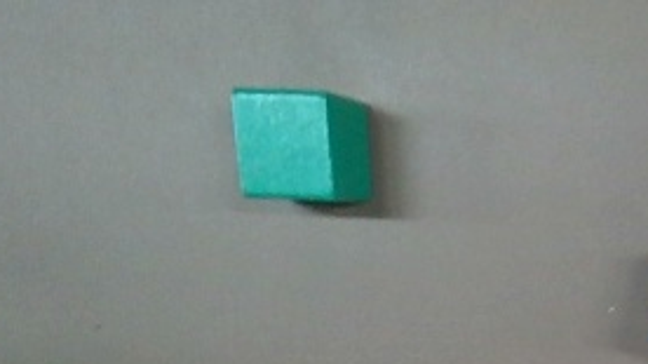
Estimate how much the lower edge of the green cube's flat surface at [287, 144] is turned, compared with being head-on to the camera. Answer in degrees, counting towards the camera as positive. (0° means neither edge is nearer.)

2

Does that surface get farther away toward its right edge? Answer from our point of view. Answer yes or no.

No.

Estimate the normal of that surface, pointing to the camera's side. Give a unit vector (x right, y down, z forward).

[-0.39, 0.00, -0.92]

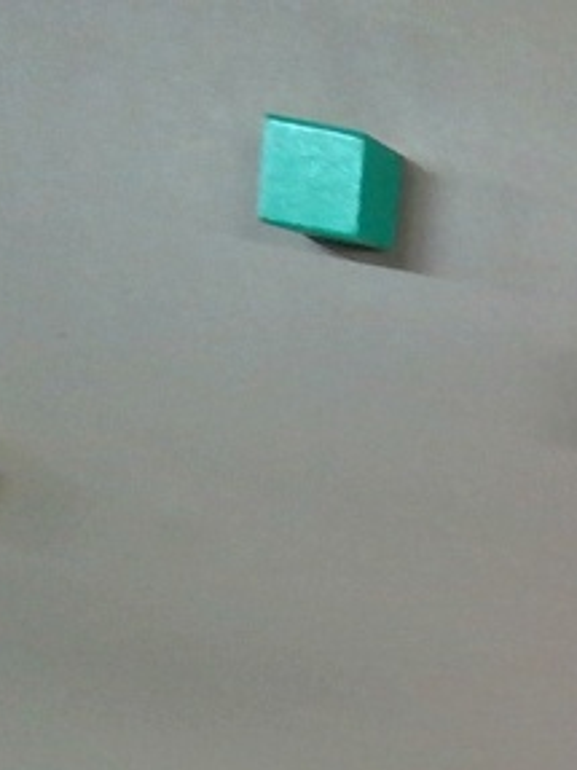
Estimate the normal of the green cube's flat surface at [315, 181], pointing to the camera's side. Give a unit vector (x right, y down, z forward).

[-0.38, 0.05, -0.92]

